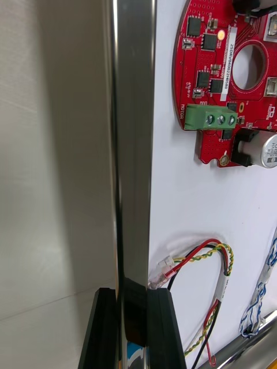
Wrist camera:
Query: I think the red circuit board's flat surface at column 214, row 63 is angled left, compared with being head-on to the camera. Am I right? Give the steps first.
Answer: Normal (right, down, forward): (0.43, 0.36, -0.83)
Result: No
